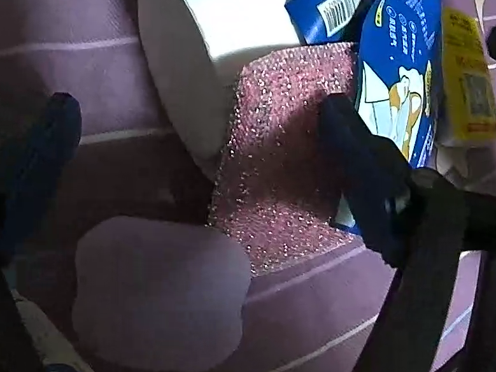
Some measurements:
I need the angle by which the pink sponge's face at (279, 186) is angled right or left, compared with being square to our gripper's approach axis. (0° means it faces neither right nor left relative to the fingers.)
13° right
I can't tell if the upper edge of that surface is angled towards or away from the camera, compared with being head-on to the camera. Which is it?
towards
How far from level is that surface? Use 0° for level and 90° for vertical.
46°
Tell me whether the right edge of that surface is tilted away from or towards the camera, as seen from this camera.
away
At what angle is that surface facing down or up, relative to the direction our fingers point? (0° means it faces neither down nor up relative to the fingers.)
1° up
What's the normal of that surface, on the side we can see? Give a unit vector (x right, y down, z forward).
(0.34, 0.65, -0.68)
